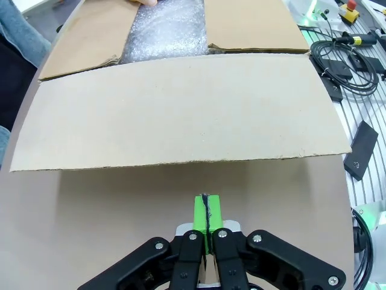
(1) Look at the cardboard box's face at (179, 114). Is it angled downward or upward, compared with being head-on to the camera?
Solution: Up.
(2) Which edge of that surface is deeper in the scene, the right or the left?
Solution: Left.
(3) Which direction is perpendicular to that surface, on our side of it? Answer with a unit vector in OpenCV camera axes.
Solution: (-0.07, -0.51, -0.86)
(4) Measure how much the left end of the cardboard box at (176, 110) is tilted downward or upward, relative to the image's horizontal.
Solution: 6 degrees down.
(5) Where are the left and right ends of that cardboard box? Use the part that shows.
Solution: (5, 138) and (350, 102)
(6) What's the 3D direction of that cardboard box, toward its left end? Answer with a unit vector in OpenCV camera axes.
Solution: (-1.00, 0.09, 0.03)
